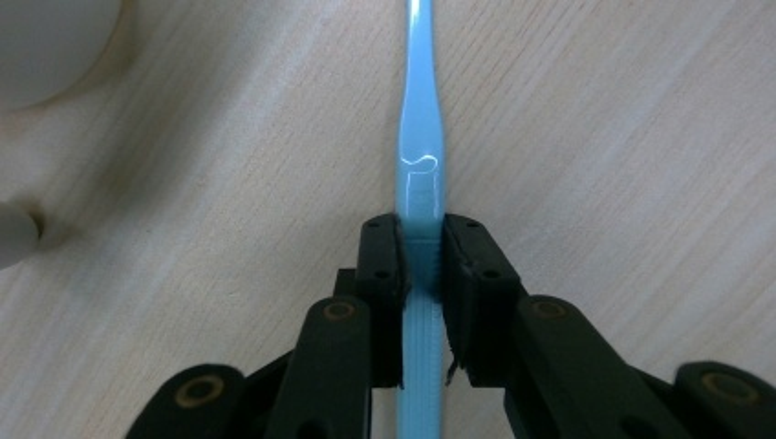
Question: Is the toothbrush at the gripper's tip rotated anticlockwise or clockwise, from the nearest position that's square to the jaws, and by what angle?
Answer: Anticlockwise by 2°.

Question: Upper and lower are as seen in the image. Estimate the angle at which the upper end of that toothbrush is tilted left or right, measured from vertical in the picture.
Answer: Left by 1°.

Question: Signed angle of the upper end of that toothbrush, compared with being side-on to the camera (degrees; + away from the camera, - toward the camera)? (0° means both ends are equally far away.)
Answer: -11

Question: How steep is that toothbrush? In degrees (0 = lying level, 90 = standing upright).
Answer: 2°.

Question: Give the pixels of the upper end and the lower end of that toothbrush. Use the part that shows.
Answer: 418,0 and 425,438

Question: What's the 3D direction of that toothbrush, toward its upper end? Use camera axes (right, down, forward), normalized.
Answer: [-0.03, -0.99, -0.15]

